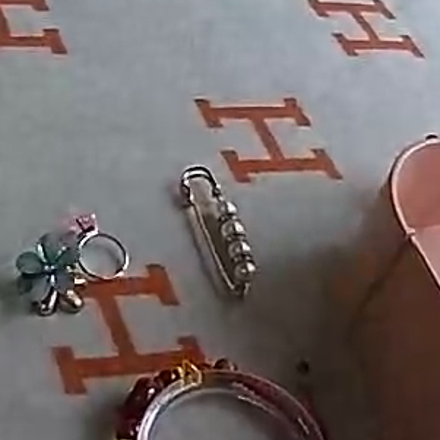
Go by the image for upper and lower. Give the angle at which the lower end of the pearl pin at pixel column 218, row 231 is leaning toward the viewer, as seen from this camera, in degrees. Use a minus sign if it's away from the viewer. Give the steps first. Ends: lower column 246, row 297; upper column 189, row 166
Axis, upper to lower (right, down, forward): [0.33, 0.74, -0.59]
Result: 36
